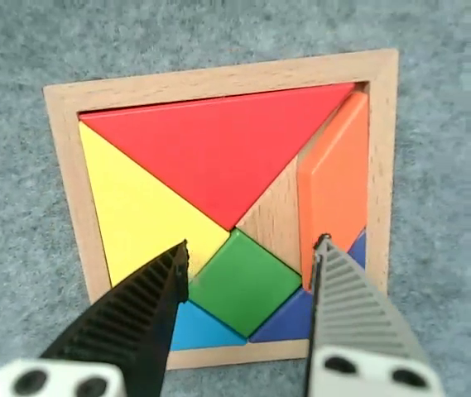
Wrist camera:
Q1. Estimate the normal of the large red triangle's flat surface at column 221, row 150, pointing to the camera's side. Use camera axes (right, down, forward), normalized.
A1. (0.08, 0.26, -0.96)

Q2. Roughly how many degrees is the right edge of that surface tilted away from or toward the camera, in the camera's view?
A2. away by 3 degrees

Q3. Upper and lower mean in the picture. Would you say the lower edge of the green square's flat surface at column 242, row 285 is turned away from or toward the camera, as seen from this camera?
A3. away

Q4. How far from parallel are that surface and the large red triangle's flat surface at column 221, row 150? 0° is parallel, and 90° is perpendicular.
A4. 5 degrees

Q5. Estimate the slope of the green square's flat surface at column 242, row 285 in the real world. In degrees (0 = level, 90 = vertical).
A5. 3 degrees

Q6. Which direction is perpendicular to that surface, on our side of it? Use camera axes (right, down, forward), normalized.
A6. (0.06, 0.33, -0.94)

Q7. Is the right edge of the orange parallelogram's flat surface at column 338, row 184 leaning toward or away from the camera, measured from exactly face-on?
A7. away

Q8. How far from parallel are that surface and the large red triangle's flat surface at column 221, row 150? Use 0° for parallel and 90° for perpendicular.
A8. 6 degrees

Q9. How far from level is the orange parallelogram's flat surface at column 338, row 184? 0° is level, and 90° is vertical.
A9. 7 degrees

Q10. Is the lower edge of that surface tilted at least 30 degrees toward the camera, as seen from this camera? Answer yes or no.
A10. no

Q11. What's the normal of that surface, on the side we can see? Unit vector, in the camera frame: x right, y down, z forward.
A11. (0.19, 0.26, -0.95)

